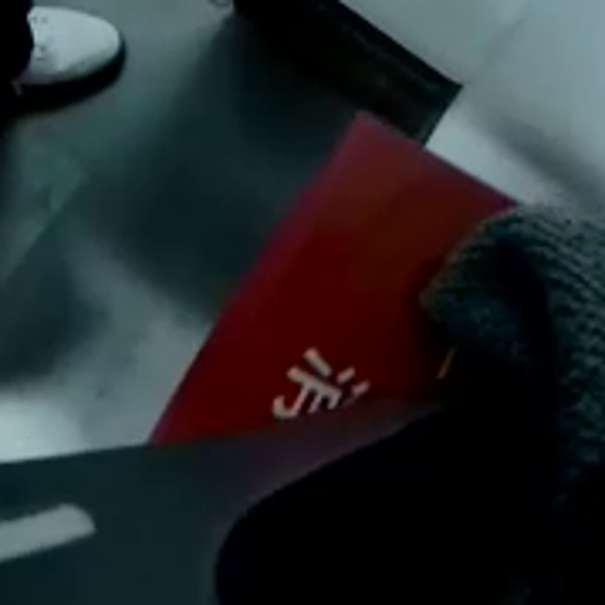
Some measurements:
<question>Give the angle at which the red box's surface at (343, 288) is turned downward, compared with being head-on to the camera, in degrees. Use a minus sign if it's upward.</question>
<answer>-8</answer>
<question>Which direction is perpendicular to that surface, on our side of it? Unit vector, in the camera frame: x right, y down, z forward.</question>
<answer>(0.01, -0.11, -0.99)</answer>
